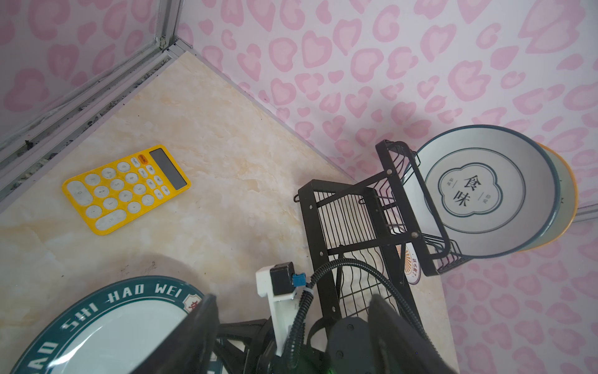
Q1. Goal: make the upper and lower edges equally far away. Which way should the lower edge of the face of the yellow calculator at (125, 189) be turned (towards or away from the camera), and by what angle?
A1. Turn it 21 degrees away from the camera

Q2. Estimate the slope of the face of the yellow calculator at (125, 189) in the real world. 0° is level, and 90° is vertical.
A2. 4 degrees

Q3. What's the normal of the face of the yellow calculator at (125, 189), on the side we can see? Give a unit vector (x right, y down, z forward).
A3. x=0.58, y=-0.36, z=-0.73

